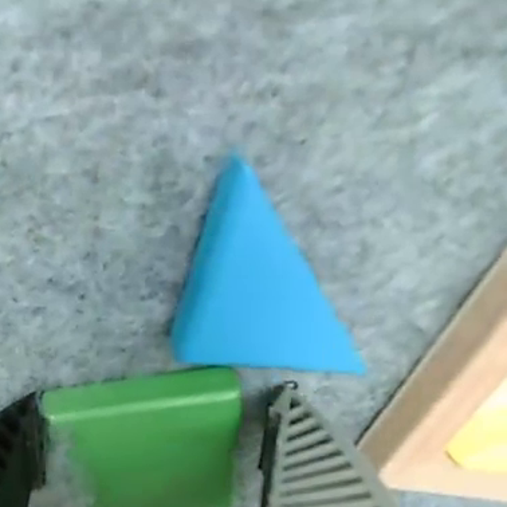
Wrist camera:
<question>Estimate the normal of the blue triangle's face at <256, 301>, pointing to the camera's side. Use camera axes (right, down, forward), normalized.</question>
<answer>(0.30, 0.48, -0.82)</answer>
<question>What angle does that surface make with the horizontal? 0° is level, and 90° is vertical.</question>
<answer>3 deg</answer>
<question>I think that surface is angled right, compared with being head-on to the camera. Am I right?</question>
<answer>yes</answer>
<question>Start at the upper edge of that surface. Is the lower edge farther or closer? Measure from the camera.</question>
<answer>farther</answer>
